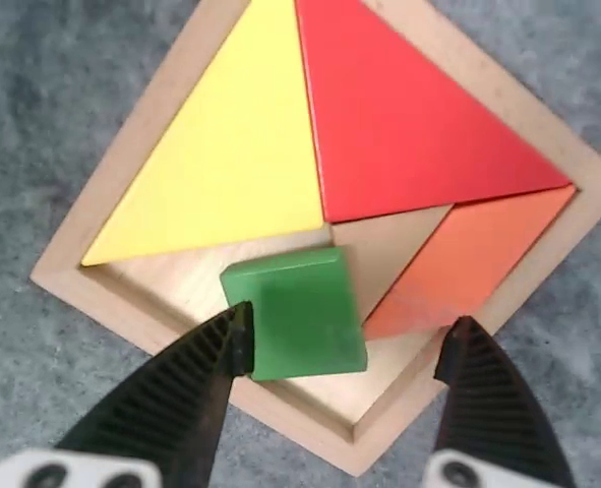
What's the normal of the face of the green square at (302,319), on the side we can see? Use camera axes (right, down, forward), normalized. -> x=-0.06, y=0.30, z=-0.95
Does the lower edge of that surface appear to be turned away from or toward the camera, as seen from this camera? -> away
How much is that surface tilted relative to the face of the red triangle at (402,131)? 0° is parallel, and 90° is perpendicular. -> 9°
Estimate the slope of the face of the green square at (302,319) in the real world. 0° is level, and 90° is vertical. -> 8°
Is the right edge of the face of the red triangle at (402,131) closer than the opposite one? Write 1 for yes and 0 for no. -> 0
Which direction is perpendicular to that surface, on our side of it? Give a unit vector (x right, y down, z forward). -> x=0.08, y=0.26, z=-0.96
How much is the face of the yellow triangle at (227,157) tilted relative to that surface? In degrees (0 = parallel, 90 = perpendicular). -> 1°
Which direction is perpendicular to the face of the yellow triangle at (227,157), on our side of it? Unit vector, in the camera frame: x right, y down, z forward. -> x=0.07, y=0.26, z=-0.96
